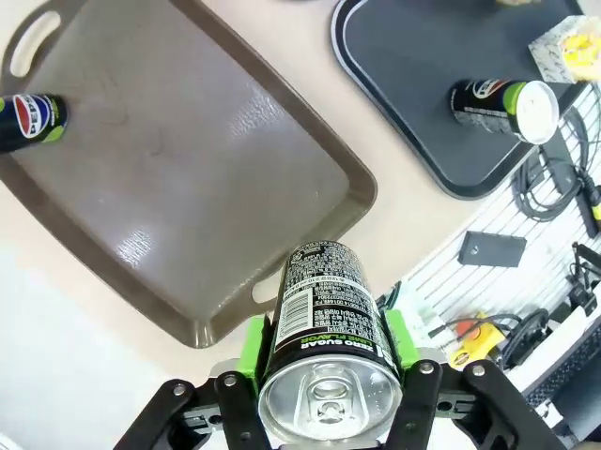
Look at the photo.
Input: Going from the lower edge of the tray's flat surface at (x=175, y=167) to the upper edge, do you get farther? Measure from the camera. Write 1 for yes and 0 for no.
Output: 0
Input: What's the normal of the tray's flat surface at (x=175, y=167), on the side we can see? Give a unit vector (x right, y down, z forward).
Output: (0.09, 0.37, -0.92)
